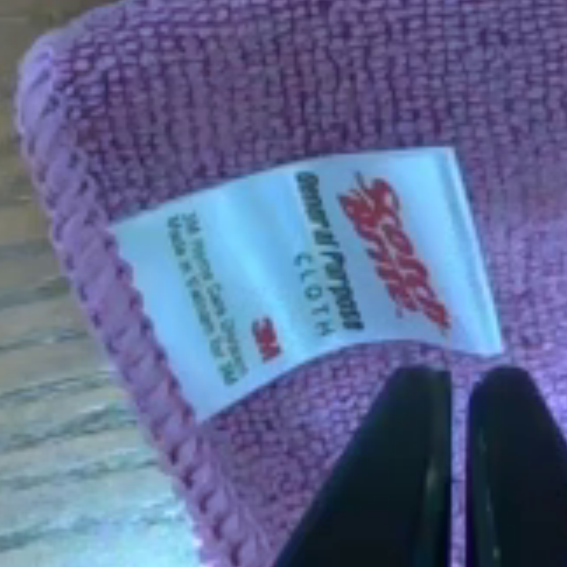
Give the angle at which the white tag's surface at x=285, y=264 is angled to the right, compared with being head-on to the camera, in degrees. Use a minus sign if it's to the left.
3
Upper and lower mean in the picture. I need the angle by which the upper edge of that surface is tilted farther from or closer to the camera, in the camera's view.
closer by 7 deg
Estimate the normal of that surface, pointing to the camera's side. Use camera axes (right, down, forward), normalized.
[0.04, 0.13, -0.99]
